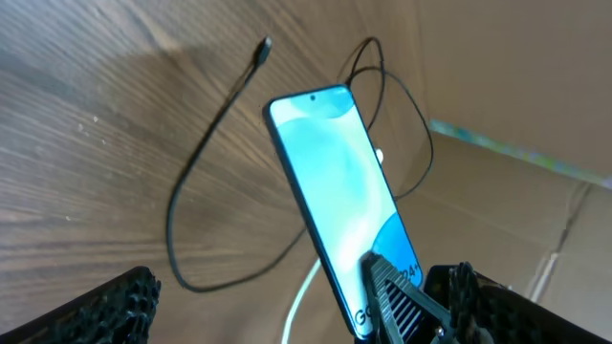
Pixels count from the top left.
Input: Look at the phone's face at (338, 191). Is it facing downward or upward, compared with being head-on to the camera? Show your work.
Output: Normal (right, down, forward): [0.52, -0.19, -0.83]
Result: Up.
